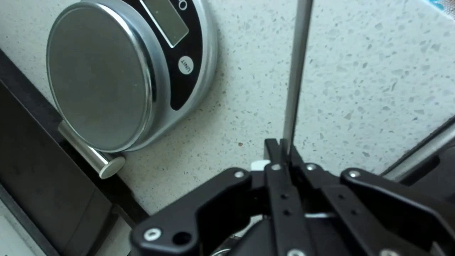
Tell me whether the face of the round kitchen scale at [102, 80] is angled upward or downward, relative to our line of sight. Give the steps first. Normal (right, down, forward): (-0.43, 0.23, -0.87)
Result: Downward.
